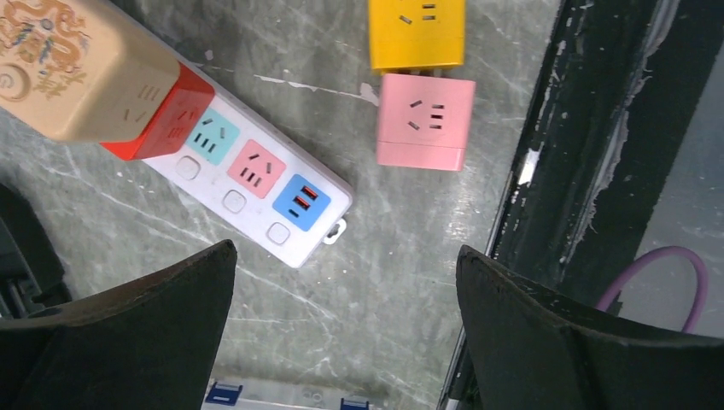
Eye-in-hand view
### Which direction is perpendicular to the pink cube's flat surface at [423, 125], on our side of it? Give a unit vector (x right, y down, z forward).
x=-0.03, y=0.26, z=-0.97

